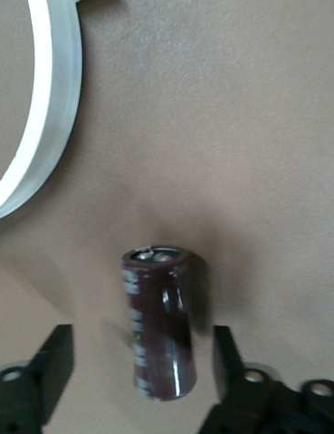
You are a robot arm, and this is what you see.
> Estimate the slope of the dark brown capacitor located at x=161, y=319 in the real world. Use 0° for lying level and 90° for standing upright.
1°
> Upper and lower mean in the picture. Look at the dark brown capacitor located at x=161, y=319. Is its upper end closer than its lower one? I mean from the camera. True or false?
true
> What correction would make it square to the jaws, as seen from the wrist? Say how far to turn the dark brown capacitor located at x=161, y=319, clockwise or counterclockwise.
turn it 3° CW
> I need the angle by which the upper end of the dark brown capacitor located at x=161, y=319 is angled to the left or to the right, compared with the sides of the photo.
5° left
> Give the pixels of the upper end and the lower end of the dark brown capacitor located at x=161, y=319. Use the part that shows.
x=155, y=246 and x=168, y=400
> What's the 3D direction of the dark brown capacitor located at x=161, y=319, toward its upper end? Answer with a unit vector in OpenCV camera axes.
x=-0.07, y=-0.98, z=-0.19
